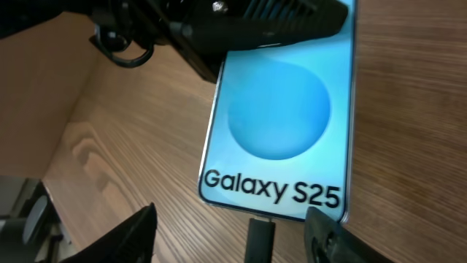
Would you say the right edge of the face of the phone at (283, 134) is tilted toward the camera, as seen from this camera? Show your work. Normal (right, down, forward): [-0.35, -0.30, -0.89]
Result: yes
